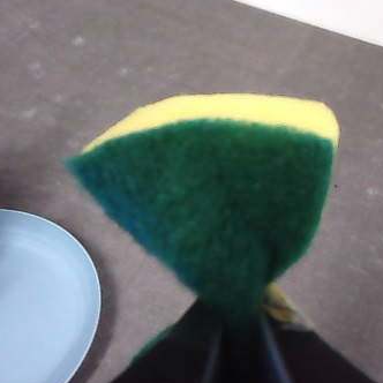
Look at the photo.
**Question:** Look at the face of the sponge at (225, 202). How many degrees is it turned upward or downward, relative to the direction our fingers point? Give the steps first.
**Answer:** Normal (right, down, forward): x=-0.02, y=0.22, z=-0.97
Fingers: x=0.08, y=-0.36, z=0.93
Result: 8 degrees up

